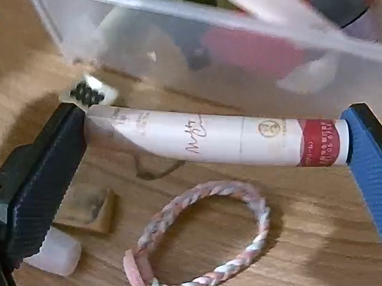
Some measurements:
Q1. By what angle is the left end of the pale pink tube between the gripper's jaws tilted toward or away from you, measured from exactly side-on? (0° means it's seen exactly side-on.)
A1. Away from me by 6 deg.

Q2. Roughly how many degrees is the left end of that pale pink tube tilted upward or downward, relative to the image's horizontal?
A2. Upward by 4 deg.

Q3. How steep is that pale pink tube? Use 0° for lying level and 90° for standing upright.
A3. 4 deg.

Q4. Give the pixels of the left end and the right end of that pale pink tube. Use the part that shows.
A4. column 85, row 124 and column 349, row 143

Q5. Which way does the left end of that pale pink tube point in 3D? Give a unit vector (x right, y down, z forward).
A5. (-0.98, -0.09, 0.16)

